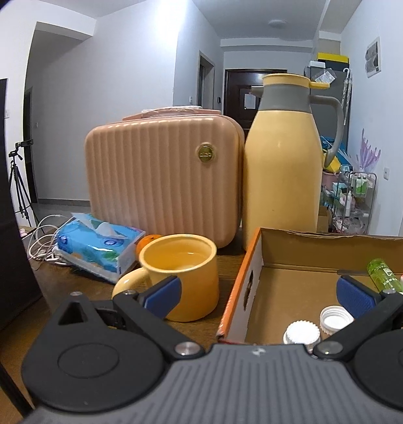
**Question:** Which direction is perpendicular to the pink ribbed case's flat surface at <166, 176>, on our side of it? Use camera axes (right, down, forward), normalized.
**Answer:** (-0.25, 0.33, -0.91)

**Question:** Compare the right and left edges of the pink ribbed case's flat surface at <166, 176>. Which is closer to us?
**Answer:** right

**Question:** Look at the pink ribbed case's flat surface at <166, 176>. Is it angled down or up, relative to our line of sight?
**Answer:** down

